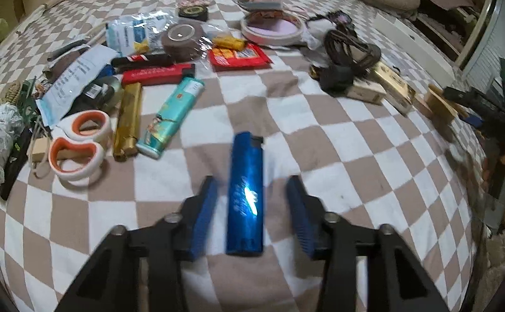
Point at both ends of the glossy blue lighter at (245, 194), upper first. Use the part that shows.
(245, 131) and (246, 256)
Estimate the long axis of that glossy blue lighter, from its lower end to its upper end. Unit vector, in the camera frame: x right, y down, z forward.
(-0.03, -0.89, 0.46)
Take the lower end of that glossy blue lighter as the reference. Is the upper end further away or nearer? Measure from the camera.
Further away
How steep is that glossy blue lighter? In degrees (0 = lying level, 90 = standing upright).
2 degrees
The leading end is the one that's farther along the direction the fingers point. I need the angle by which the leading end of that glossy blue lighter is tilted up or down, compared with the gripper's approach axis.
Up by 40 degrees
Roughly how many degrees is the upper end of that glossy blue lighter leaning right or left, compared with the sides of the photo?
Left by 1 degree
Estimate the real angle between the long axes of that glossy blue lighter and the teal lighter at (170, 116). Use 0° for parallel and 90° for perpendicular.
18 degrees
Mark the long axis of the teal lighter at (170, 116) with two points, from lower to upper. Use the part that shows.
(144, 155) and (198, 78)
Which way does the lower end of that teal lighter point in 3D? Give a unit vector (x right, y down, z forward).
(-0.28, 0.83, -0.49)
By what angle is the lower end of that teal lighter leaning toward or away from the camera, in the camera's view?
Toward the camera by 30 degrees
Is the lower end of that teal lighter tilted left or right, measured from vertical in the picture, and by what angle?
Left by 35 degrees
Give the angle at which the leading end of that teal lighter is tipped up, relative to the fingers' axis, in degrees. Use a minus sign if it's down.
37
